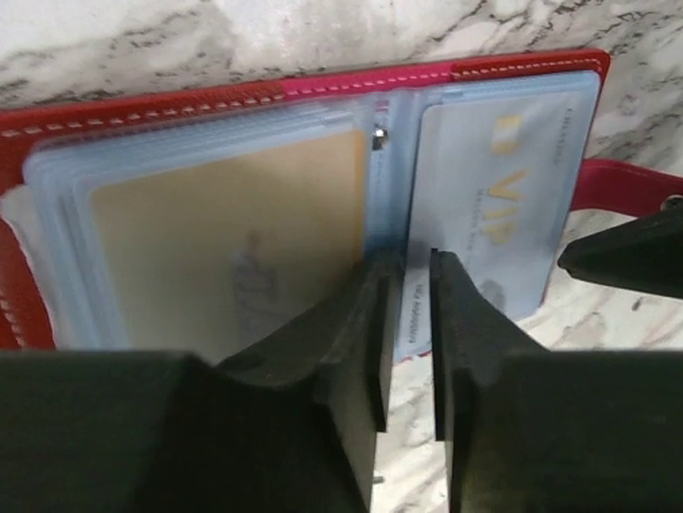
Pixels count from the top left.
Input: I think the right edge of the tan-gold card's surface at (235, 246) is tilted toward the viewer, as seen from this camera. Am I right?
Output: no
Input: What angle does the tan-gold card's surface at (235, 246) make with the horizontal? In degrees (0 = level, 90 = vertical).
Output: 3 deg
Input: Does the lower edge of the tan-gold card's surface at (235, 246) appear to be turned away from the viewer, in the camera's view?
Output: yes
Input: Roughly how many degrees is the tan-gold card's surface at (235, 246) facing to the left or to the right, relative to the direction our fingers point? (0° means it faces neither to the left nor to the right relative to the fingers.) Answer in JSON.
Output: {"direction": "right", "degrees": 37}
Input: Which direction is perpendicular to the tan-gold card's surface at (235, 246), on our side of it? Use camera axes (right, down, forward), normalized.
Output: [0.46, 0.52, -0.72]
